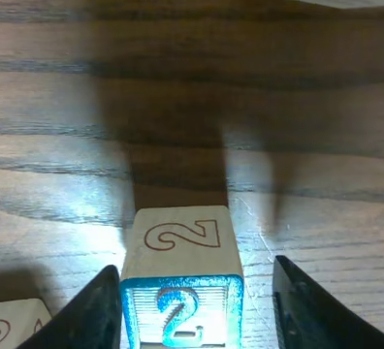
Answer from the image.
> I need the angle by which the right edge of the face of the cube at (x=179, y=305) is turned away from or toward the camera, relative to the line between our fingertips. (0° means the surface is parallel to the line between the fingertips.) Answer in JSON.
{"direction": "away", "degrees": 1}
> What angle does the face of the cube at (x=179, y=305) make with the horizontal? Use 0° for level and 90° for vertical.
6°
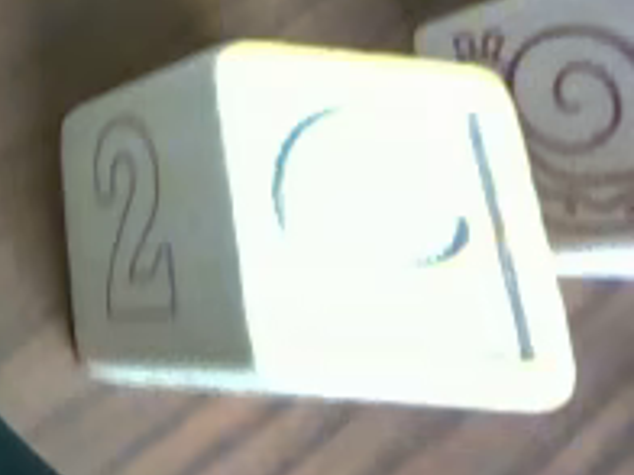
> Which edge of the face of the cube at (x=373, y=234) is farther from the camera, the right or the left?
Right
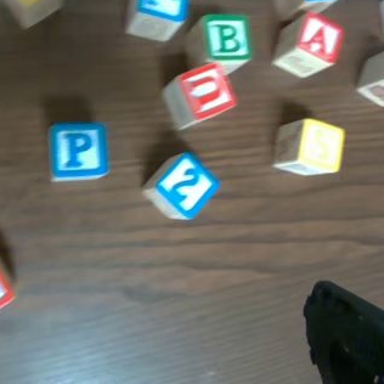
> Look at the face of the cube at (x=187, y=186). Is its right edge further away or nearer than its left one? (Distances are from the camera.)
Further away
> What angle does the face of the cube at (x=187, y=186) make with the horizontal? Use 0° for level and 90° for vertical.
1°
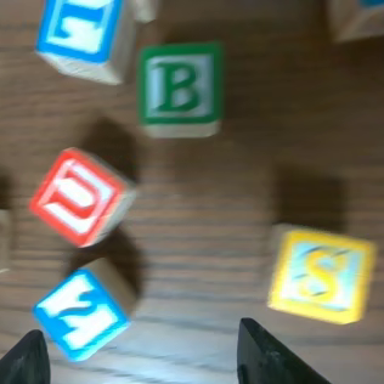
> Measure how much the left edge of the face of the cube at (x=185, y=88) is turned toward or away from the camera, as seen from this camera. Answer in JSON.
{"direction": "away", "degrees": 3}
